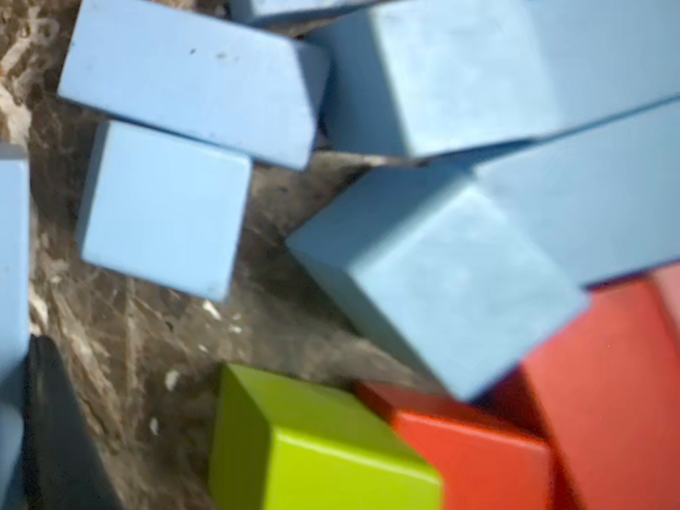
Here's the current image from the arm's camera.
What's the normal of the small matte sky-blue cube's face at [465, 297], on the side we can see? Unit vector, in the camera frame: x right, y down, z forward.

x=0.46, y=0.16, z=-0.87

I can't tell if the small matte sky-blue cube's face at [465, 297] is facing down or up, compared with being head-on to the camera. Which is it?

down

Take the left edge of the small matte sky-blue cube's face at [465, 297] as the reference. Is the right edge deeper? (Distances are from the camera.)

yes

